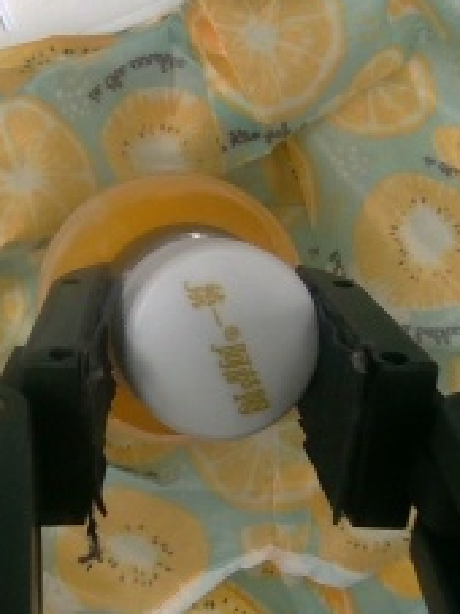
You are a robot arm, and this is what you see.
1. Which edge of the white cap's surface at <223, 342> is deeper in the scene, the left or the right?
Right
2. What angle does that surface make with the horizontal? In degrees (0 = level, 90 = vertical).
6°
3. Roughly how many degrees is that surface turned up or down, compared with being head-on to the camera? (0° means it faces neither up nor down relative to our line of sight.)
4° down
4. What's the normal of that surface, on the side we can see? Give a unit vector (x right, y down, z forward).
x=0.22, y=0.02, z=-0.97
